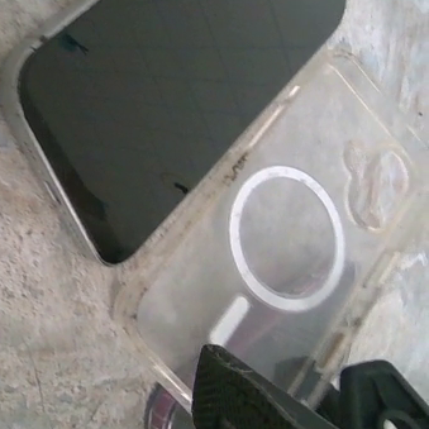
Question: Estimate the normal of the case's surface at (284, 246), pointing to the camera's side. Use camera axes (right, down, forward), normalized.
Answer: (0.84, 0.24, -0.49)

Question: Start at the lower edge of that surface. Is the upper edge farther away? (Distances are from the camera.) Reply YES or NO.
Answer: NO

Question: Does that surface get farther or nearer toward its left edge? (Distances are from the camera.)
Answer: Nearer.

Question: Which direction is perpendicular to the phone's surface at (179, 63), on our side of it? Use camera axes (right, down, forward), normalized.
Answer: (0.82, 0.25, -0.51)

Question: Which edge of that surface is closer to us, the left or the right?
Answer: The left edge.

